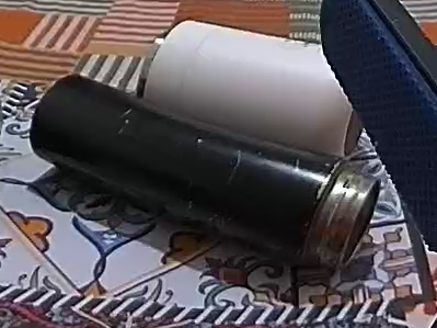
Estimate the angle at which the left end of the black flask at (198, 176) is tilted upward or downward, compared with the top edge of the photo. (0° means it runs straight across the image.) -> 21 degrees up
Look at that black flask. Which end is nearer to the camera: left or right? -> right
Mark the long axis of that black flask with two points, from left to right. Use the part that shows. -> (36, 105) and (364, 233)
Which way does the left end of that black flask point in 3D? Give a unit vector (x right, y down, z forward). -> x=-0.86, y=-0.35, z=0.37
